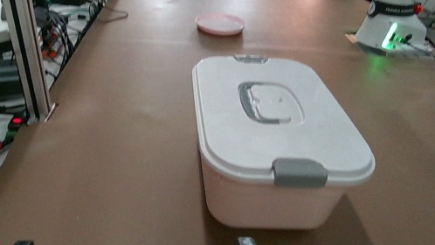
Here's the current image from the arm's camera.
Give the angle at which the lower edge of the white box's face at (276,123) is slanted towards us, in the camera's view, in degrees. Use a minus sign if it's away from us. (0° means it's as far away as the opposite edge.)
55
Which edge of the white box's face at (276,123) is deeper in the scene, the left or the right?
Right
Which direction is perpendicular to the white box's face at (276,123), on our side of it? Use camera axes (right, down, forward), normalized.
x=0.12, y=-0.80, z=-0.58
